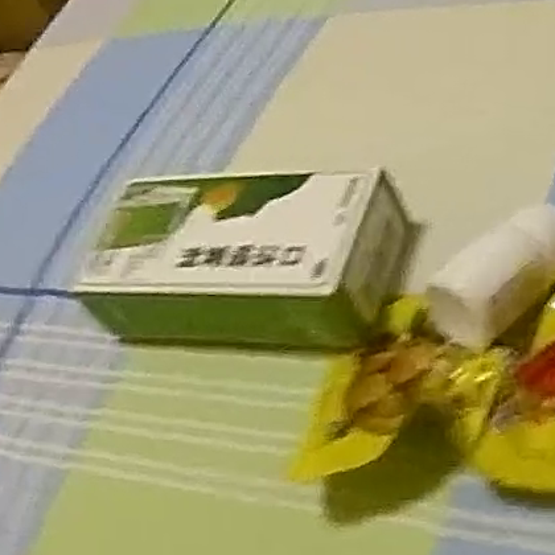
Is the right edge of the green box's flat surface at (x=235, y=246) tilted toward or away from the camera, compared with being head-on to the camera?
toward
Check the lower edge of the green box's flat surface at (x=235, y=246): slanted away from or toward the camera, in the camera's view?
toward
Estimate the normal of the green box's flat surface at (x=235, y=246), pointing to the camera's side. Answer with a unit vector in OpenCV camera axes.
x=-0.42, y=-0.60, z=-0.68
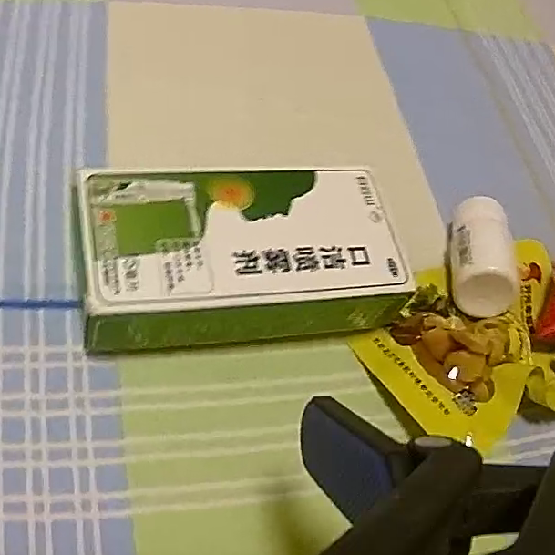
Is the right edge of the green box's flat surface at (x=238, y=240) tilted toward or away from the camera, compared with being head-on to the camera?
away
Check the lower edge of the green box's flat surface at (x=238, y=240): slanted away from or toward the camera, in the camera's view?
toward
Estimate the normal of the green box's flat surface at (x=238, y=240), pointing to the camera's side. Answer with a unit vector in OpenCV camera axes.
x=0.29, y=-0.48, z=-0.83
